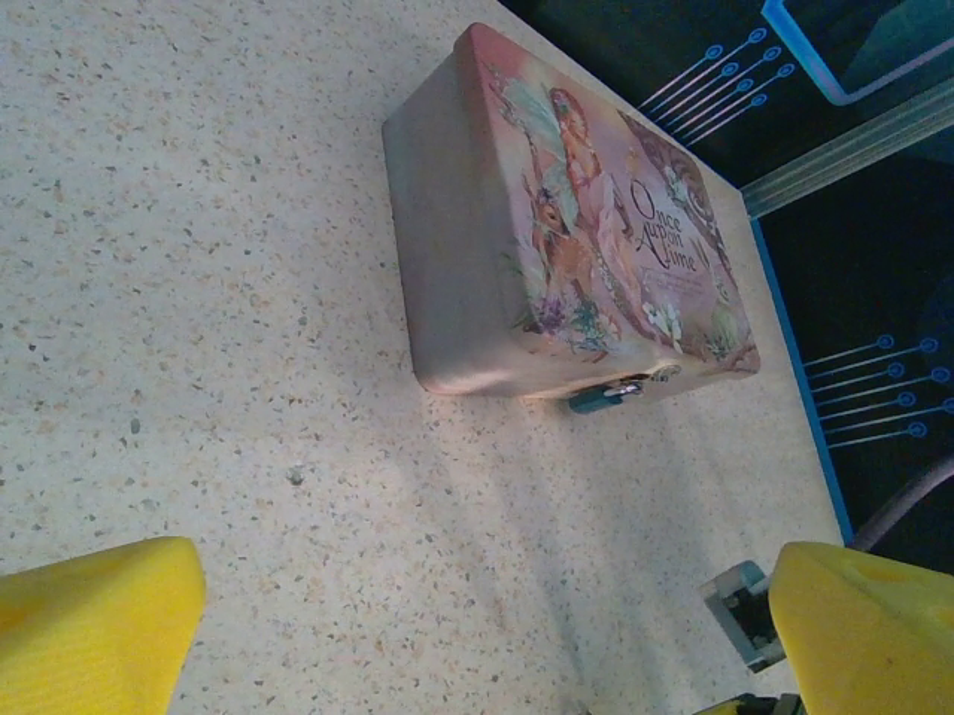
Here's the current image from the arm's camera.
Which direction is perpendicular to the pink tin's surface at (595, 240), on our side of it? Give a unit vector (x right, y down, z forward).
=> x=0.67, y=-0.31, z=-0.68
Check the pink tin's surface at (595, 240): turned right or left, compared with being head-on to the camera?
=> Right
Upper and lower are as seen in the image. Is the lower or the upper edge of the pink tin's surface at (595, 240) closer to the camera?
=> Lower
